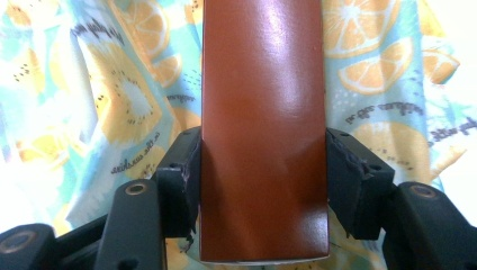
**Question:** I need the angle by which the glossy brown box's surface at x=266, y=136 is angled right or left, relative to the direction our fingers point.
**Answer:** 1 degree right

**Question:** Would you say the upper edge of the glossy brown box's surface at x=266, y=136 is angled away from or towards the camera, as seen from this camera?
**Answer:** Away from the camera

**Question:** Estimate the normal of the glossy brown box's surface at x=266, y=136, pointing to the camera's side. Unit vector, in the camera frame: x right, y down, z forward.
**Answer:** (0.03, -0.15, -0.99)

